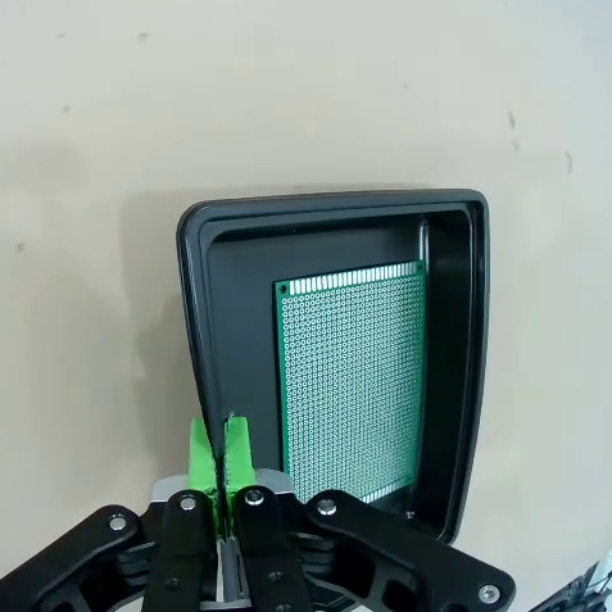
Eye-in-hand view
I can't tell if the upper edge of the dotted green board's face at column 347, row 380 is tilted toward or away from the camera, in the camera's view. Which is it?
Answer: toward
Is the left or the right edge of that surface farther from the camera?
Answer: right
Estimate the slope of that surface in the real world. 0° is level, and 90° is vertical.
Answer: 6 degrees
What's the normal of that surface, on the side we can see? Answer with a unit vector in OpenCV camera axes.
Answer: x=0.48, y=0.18, z=-0.86
